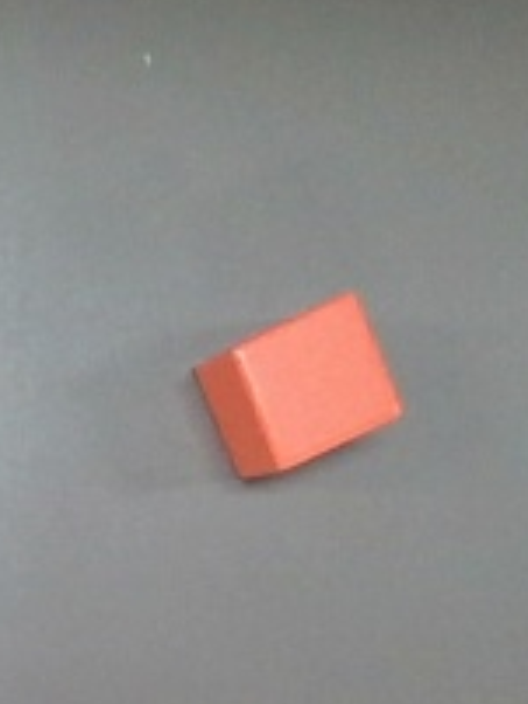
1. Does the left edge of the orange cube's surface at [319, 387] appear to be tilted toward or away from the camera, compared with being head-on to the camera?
Toward
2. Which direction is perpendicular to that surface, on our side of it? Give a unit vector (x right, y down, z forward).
x=0.33, y=0.01, z=-0.94
